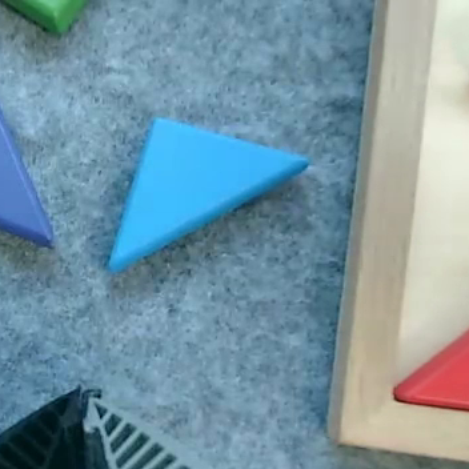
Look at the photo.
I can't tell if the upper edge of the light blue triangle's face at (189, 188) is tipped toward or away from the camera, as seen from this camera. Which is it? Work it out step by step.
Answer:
Normal (right, down, forward): [0.14, -0.17, -0.97]
Result: away from the camera
